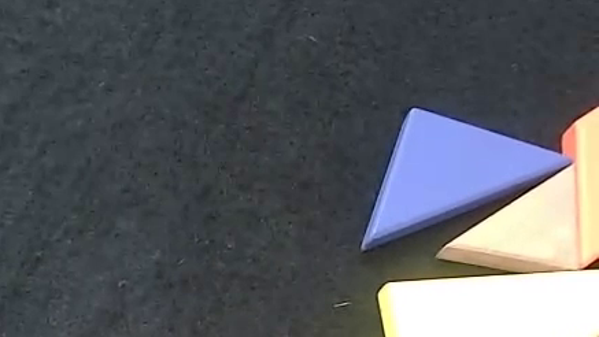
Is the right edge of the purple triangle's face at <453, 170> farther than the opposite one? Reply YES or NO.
YES
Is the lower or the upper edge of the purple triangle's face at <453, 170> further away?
The upper edge
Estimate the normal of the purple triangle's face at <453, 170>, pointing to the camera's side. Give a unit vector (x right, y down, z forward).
(0.23, -0.48, -0.85)
